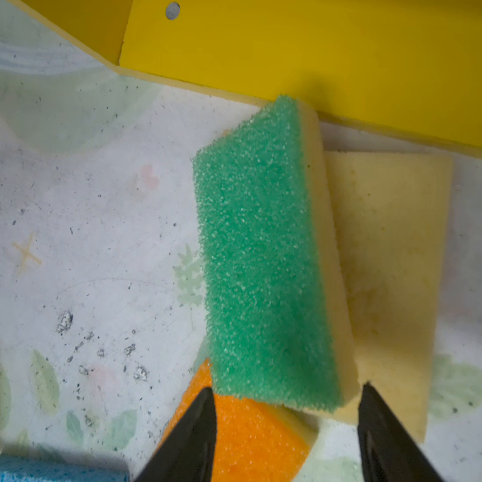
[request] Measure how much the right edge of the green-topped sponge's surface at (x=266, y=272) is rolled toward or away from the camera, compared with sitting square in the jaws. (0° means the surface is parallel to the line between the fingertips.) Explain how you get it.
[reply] Normal (right, down, forward): [-0.68, -0.03, -0.73]
Line between the fingertips: [0.99, 0.00, -0.14]
Result: toward the camera by 35°
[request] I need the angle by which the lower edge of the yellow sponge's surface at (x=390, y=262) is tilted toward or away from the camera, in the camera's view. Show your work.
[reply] Normal (right, down, forward): [-0.34, 0.00, -0.94]
Result: away from the camera by 4°
